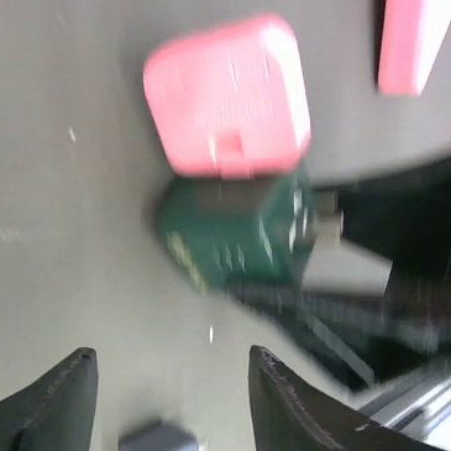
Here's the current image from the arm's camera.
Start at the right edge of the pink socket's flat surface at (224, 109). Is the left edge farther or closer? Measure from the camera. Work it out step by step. Normal (right, down, forward): [-0.38, 0.57, -0.73]
Result: farther
